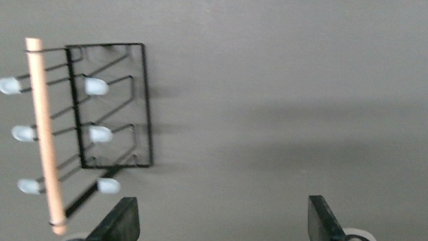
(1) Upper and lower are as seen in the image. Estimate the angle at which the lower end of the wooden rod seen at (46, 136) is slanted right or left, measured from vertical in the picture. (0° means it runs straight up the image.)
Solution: 8° right
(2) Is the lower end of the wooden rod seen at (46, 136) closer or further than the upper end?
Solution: further
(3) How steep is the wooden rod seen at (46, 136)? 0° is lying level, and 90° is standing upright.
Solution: 6°
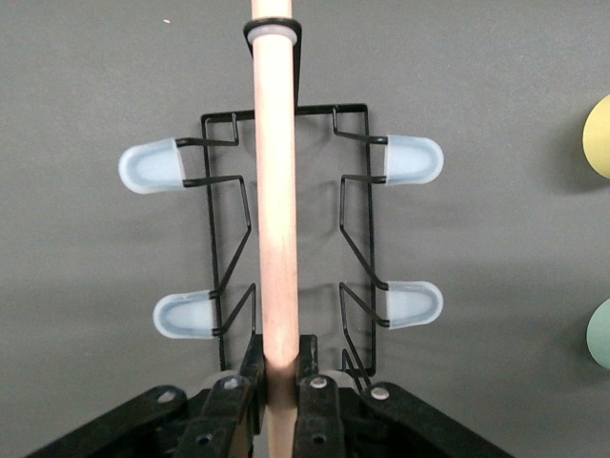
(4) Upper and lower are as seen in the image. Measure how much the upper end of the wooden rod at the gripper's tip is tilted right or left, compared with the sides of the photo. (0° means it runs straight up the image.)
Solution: 1° left
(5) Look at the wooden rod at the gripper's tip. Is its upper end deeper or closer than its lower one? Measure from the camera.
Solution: closer
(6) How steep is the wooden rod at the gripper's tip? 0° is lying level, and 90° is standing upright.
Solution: 1°
